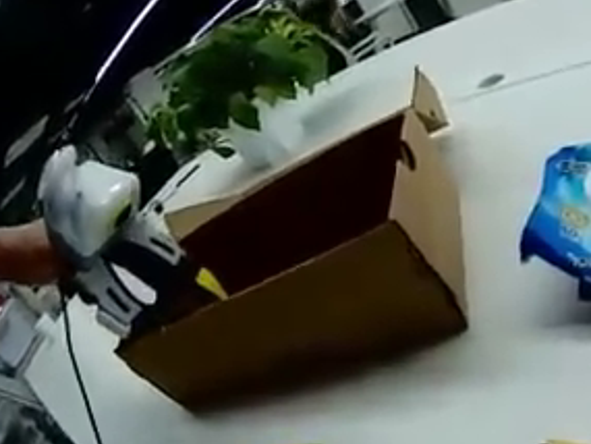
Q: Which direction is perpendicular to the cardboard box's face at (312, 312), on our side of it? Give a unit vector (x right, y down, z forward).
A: (-0.23, 0.59, -0.77)
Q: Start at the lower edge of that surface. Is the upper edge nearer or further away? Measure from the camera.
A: nearer
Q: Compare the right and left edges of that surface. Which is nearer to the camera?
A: the right edge
